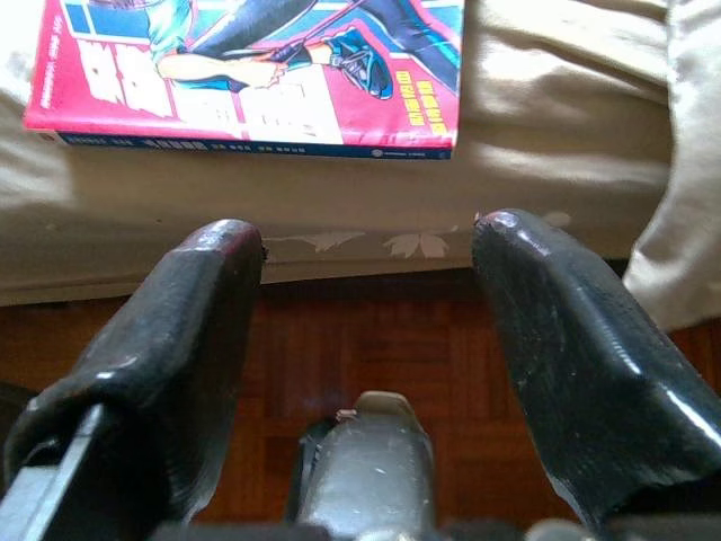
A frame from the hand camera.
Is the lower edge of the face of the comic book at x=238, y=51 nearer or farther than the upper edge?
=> nearer
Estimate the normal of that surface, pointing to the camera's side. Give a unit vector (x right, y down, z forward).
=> (-0.03, -0.09, -1.00)
